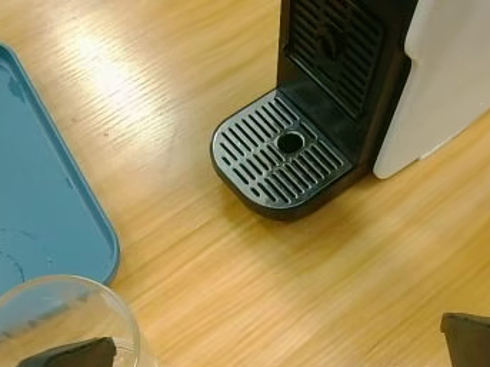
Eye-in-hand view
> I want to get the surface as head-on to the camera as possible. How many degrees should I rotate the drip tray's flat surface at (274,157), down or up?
Turn it down by 40°
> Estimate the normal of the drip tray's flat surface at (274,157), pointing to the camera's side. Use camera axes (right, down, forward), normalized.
x=0.02, y=-0.60, z=-0.80
